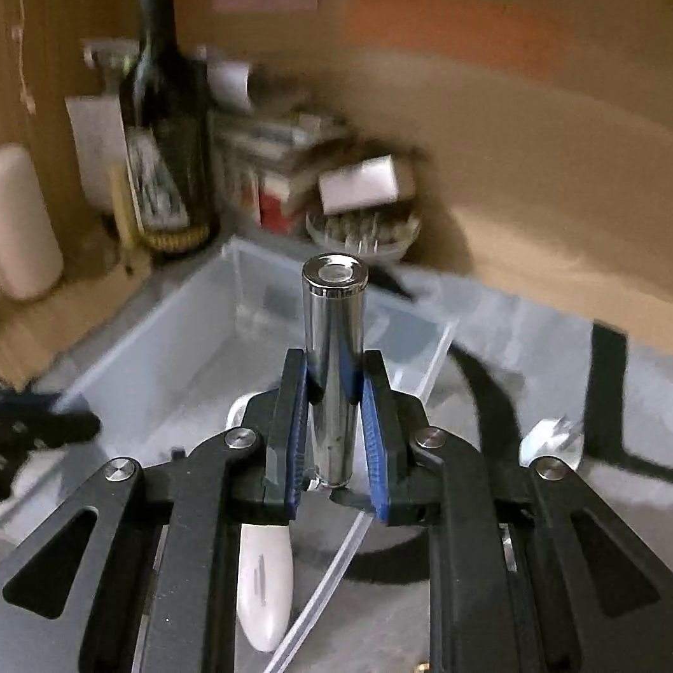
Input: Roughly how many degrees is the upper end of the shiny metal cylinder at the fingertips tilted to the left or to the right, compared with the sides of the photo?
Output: right by 1°
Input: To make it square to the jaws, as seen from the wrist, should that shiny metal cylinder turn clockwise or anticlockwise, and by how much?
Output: 0°
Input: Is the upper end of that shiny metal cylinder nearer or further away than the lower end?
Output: nearer
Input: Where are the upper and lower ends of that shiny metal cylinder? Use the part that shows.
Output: (x=338, y=252) and (x=332, y=489)
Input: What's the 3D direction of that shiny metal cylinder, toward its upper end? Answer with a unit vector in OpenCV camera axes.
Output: (0.02, -0.81, -0.58)
